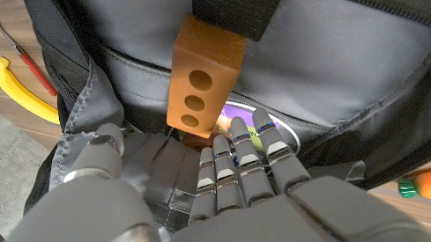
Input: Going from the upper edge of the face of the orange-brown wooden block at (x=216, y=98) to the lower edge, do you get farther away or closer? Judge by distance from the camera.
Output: Farther away.
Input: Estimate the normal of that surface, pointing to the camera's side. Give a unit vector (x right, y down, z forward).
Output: (-0.18, 0.78, -0.60)
